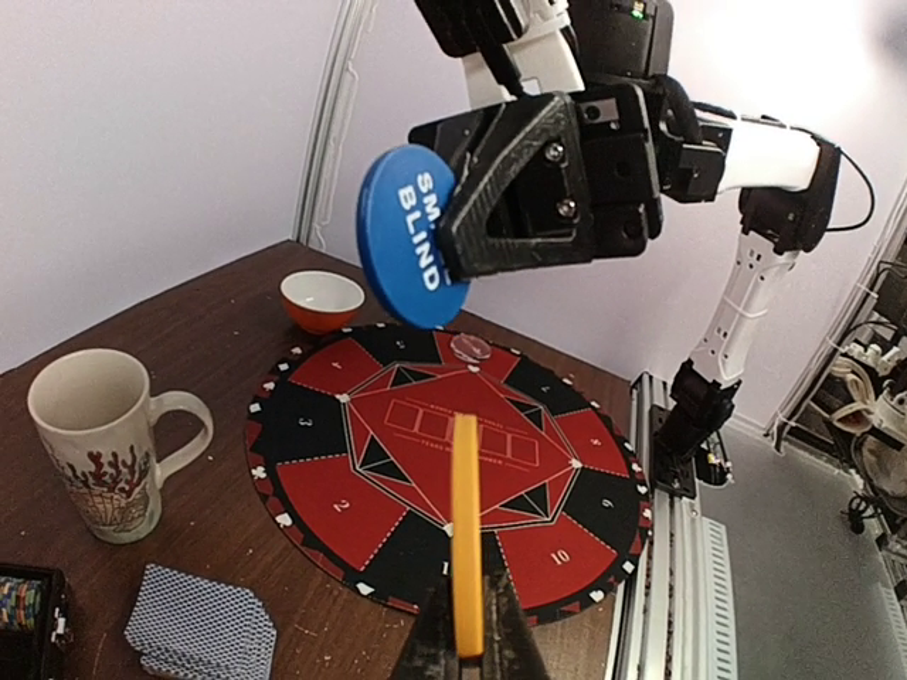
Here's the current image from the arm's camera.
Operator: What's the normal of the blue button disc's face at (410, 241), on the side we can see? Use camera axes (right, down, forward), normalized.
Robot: [0.81, 0.01, -0.59]
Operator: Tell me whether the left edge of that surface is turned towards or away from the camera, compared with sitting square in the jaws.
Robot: towards
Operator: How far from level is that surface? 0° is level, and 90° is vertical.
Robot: 60°
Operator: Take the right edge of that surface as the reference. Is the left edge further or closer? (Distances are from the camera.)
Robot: closer
